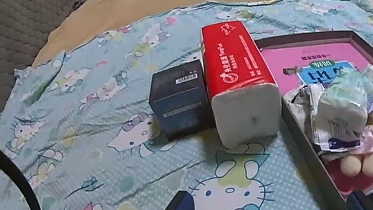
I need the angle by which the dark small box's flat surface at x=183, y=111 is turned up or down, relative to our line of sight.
36 degrees down
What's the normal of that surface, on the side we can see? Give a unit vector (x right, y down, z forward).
(0.05, 0.56, -0.83)
